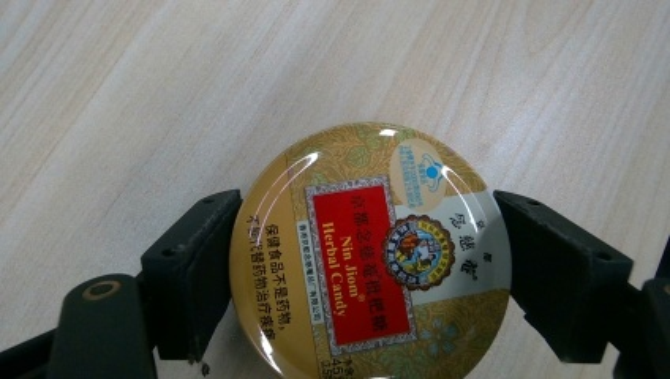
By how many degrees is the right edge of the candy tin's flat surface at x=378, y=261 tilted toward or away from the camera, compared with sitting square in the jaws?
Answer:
away from the camera by 3°
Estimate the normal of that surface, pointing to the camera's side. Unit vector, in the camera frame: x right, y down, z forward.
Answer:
(0.06, -0.15, -0.99)
